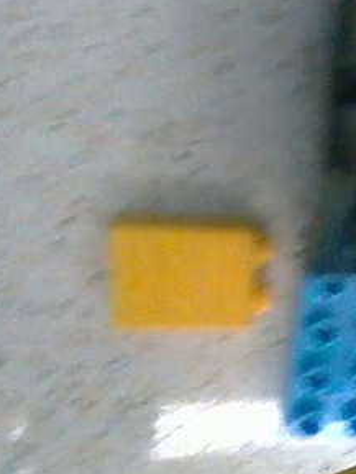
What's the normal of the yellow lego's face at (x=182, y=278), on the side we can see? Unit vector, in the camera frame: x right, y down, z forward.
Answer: (-0.09, 0.29, -0.95)
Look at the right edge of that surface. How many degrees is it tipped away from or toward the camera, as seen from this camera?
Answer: 5° toward.
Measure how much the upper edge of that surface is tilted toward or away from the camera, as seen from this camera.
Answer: 20° toward.
